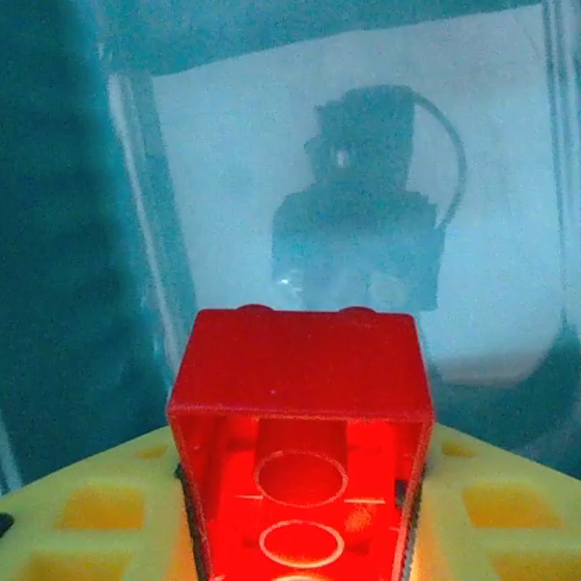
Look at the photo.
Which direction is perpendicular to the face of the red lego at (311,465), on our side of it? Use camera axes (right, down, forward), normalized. [-0.14, 0.45, -0.88]
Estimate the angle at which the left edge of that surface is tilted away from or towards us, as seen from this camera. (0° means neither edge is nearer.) 8° away
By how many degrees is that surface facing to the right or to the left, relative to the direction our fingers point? 7° left
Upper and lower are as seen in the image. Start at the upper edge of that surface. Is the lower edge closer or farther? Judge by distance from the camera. farther
